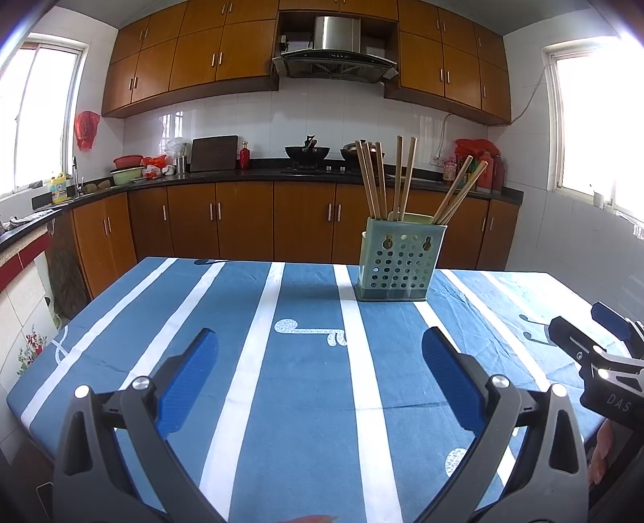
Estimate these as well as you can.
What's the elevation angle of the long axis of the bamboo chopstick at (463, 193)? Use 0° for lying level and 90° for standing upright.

63°

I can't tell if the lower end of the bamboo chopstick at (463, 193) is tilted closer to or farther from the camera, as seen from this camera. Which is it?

farther

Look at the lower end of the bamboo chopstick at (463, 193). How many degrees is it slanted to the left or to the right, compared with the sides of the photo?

35° left

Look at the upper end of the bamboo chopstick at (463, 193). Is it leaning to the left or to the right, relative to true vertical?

right

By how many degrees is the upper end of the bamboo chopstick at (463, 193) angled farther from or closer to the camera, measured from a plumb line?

7° closer

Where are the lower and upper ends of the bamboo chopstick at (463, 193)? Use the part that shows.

(440, 225) and (485, 161)

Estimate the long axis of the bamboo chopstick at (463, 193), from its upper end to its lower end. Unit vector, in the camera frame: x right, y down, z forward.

(-0.37, 0.68, 0.63)

